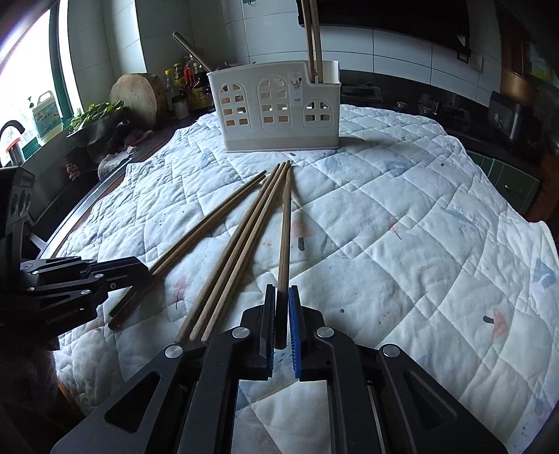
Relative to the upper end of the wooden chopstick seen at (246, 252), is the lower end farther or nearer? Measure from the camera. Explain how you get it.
Ends: lower (205, 343); upper (289, 162)
Axis, upper to lower (right, down, forward): [-0.27, 0.69, -0.67]
Result: nearer
